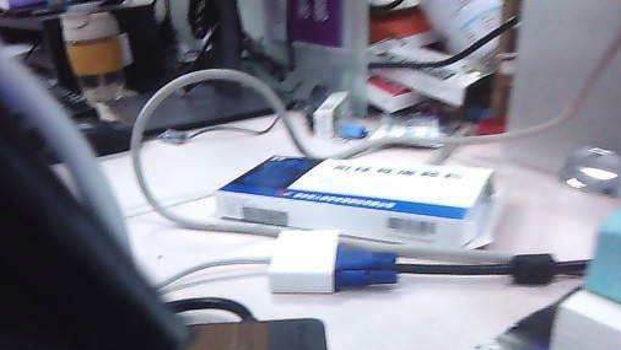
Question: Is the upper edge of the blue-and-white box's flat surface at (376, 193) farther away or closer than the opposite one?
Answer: Farther away

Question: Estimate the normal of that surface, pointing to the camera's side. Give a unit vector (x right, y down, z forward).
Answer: (-0.06, -0.94, -0.34)

